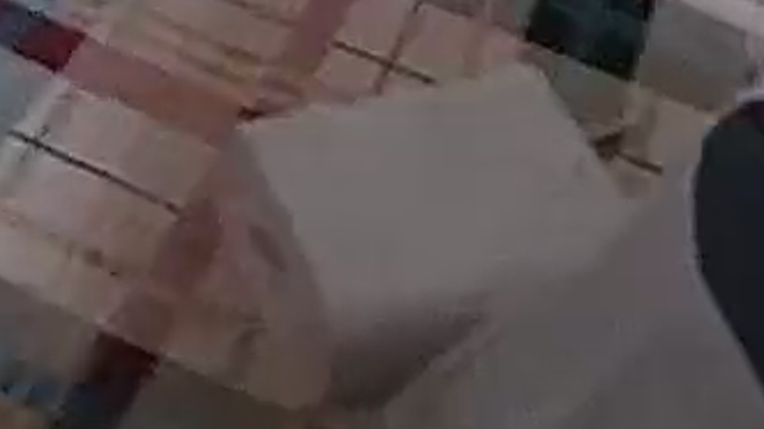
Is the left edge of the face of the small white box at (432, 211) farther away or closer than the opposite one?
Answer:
closer
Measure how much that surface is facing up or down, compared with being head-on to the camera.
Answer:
up by 37°
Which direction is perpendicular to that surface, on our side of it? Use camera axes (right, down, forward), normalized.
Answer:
x=0.26, y=-0.57, z=-0.78
